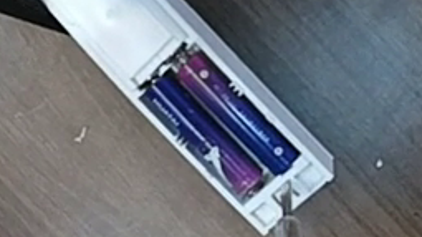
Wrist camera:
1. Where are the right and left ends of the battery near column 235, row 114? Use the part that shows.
column 290, row 167 and column 181, row 60
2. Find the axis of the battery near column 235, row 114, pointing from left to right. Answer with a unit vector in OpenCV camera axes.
[0.71, 0.70, 0.02]
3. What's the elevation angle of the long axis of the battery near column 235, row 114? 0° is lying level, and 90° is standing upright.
2°
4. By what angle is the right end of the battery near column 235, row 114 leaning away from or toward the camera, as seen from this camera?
away by 2°
